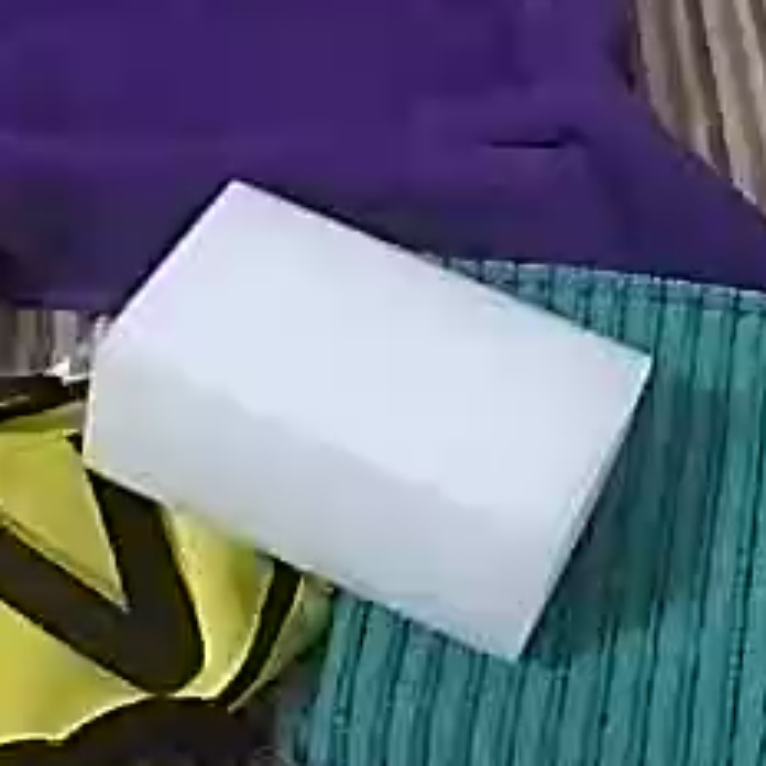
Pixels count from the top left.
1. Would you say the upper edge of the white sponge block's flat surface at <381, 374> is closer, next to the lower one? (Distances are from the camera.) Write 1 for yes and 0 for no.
0
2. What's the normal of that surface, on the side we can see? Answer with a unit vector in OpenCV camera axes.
(0.15, -0.62, -0.77)
